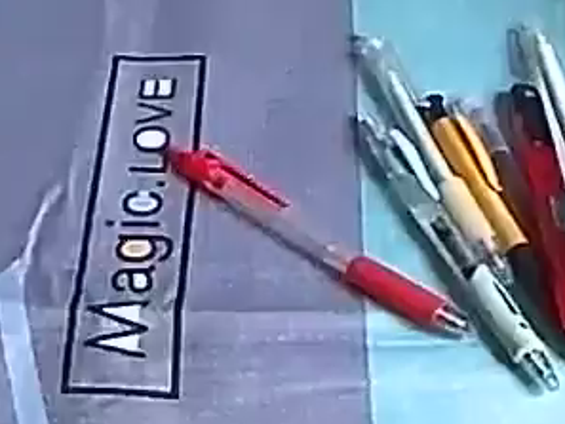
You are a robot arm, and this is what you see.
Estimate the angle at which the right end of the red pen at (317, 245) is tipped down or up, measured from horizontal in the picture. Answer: 33° down
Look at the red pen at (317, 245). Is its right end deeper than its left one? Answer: No
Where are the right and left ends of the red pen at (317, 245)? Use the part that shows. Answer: (466, 334) and (174, 147)
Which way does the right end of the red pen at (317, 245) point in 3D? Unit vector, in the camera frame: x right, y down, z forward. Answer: x=0.72, y=0.50, z=-0.49
